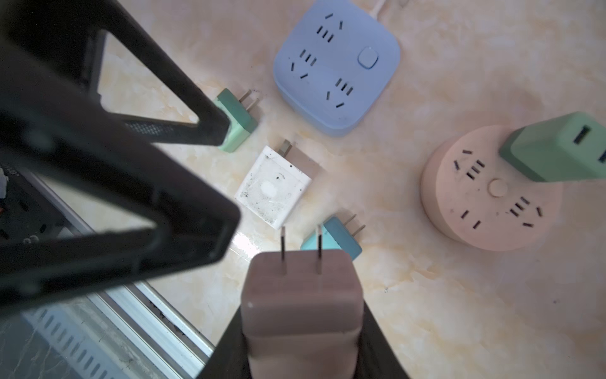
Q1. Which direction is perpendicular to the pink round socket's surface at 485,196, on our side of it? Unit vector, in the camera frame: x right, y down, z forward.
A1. [-0.08, 0.00, -1.00]

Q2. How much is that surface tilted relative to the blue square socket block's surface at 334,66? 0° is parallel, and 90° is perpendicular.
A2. 1 degree.

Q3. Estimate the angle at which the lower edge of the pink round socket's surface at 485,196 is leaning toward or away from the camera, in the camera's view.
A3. Away by 1 degree.

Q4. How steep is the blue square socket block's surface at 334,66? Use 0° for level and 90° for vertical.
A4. 1 degree.

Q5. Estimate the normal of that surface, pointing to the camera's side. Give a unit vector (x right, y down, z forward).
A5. [-0.09, -0.02, -1.00]

